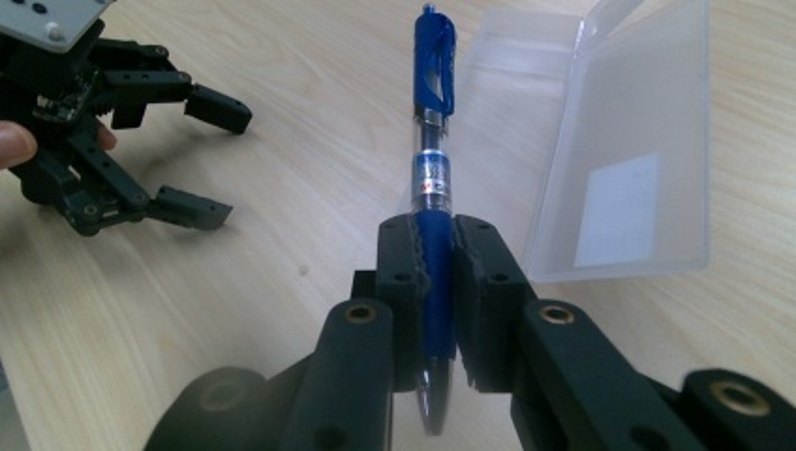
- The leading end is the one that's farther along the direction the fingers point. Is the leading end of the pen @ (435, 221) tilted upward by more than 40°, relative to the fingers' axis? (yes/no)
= yes
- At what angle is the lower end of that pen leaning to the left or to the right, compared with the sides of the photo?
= 1° right
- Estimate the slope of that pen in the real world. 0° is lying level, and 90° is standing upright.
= 9°
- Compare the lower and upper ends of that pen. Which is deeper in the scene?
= upper
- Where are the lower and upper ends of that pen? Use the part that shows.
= (440, 435) and (430, 4)
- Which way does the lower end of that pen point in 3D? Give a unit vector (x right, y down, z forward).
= (-0.01, 0.92, -0.39)
